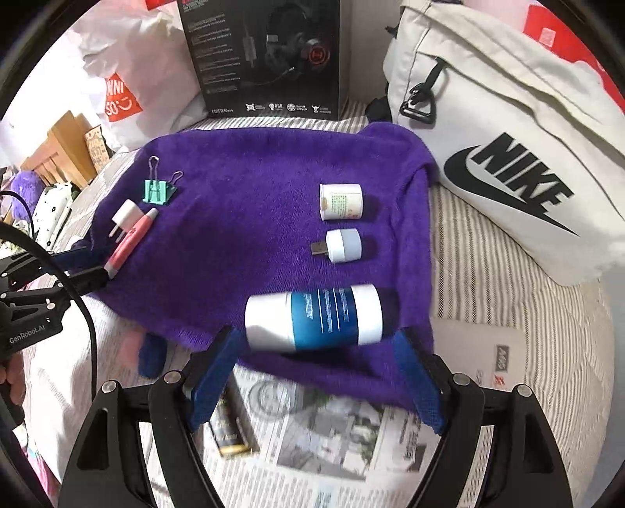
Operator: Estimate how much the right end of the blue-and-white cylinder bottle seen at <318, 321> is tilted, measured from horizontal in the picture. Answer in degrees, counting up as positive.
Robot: 6
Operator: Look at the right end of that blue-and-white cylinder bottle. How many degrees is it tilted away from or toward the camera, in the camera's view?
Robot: 1° toward
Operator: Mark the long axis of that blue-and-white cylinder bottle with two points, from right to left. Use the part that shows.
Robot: <391, 312> and <244, 326>
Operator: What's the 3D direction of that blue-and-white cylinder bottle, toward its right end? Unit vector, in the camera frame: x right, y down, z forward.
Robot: (1.00, -0.10, -0.01)
